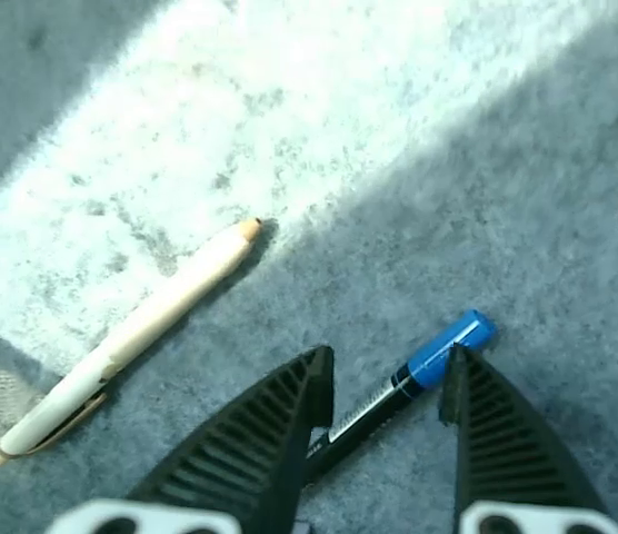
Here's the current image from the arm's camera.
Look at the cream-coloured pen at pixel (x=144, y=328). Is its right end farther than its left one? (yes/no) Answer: no
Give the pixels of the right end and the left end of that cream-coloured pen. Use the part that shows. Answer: (x=258, y=216) and (x=4, y=467)
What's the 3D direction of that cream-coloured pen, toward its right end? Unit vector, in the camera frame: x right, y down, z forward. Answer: [0.69, -0.62, -0.37]
